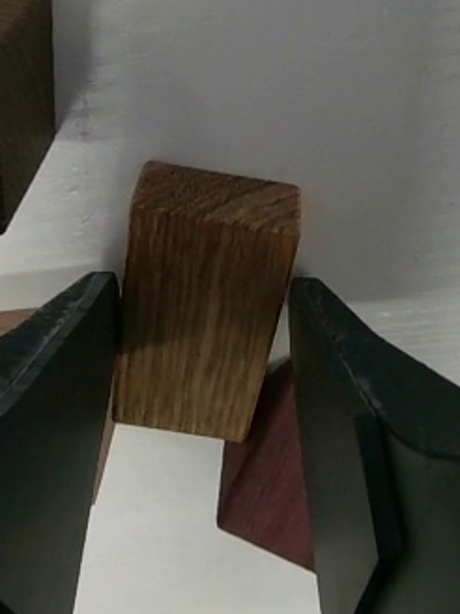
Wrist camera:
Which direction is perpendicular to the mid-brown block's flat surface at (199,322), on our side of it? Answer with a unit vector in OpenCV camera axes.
[-0.10, 0.64, -0.76]
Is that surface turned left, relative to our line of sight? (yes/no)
yes
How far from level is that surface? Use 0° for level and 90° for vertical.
4 degrees
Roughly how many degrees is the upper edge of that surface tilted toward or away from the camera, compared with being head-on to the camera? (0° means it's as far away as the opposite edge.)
toward the camera by 41 degrees
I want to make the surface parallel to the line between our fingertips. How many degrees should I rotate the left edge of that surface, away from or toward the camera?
turn it toward the camera by 6 degrees
